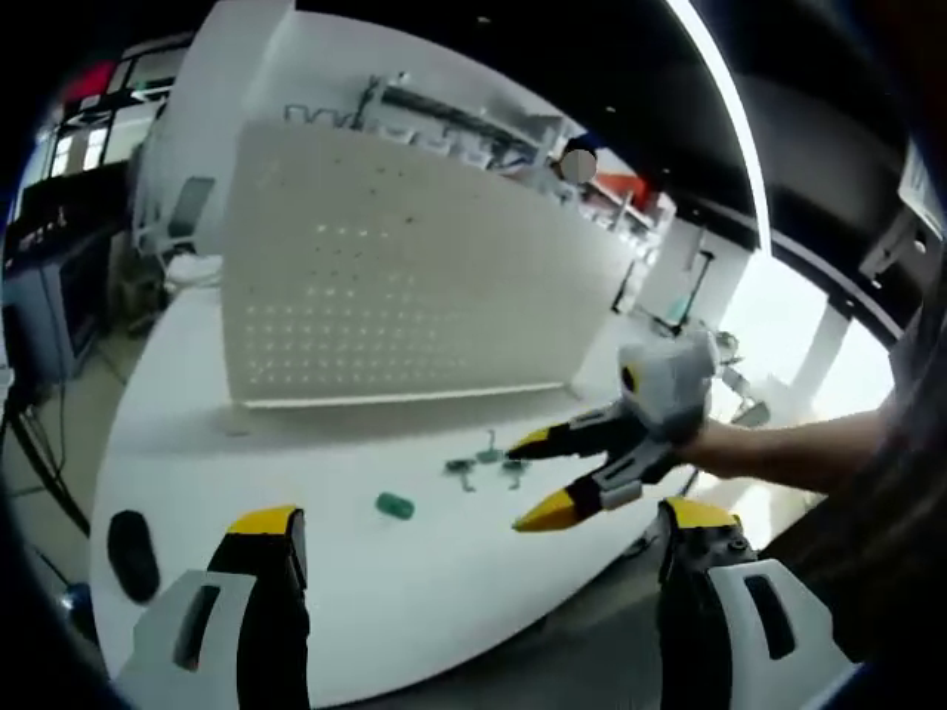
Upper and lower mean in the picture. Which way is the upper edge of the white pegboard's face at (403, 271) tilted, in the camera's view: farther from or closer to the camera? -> closer to the camera
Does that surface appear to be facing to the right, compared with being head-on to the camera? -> yes
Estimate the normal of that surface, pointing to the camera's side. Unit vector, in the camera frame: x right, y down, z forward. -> (0.48, 0.54, -0.69)
